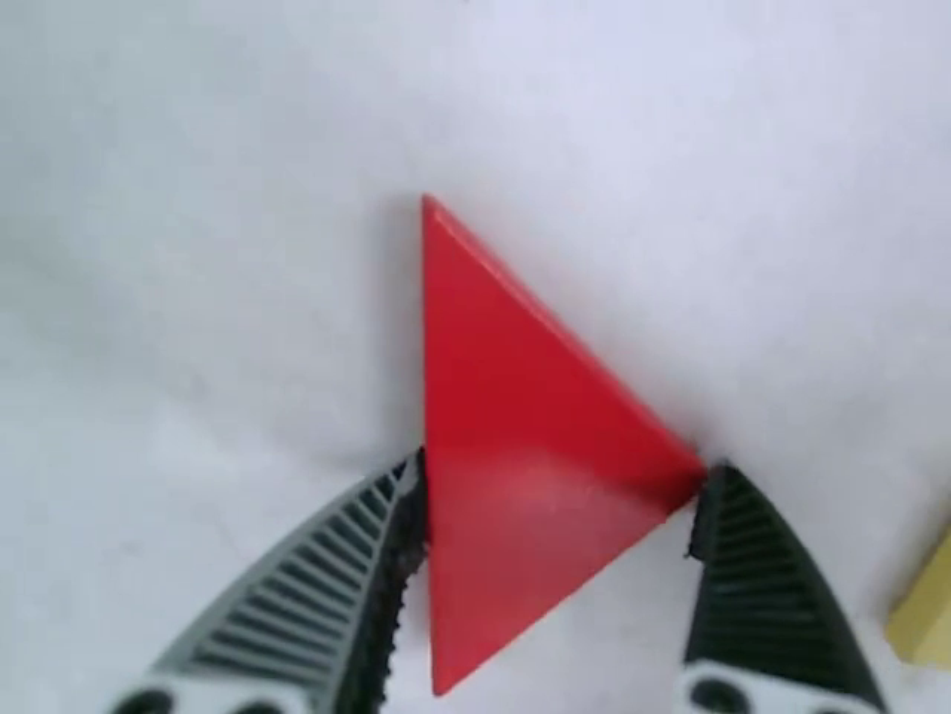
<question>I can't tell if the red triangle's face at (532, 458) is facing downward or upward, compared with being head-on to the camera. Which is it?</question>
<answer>Down.</answer>
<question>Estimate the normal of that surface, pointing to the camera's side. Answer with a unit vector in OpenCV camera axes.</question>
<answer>x=-0.01, y=0.43, z=-0.90</answer>
